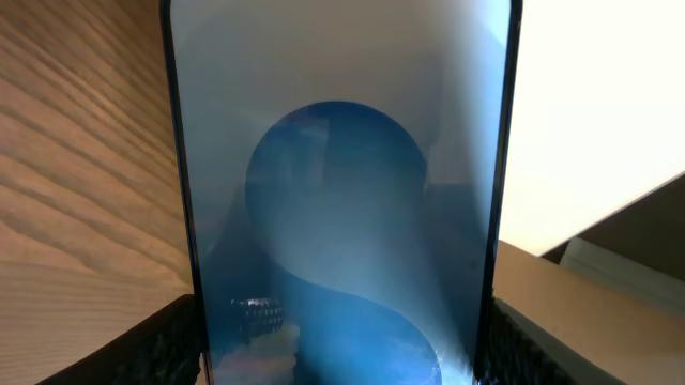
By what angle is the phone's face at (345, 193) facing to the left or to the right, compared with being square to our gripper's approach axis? 0 deg
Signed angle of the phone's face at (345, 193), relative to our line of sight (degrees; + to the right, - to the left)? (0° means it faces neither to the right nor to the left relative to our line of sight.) 0
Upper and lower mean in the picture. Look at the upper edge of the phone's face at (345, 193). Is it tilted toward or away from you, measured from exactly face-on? toward me
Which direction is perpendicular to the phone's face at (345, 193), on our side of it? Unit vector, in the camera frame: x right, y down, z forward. x=0.00, y=0.23, z=-0.97
